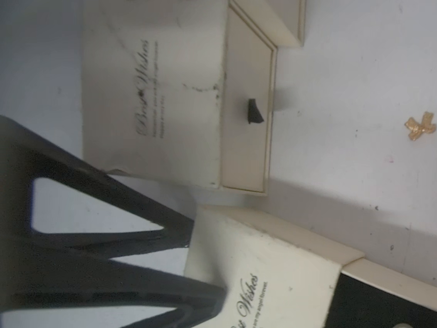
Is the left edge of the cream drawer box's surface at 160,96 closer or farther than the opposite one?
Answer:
farther
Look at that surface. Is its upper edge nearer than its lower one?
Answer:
no
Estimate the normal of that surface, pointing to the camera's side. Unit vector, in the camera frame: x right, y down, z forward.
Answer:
x=-0.62, y=-0.15, z=-0.77
